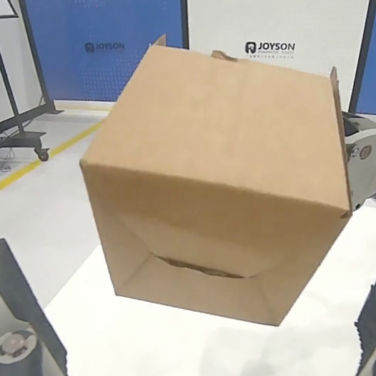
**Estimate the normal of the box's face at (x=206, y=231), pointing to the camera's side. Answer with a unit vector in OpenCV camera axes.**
x=-0.20, y=0.68, z=-0.71

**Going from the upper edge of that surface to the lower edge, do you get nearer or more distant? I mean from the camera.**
more distant

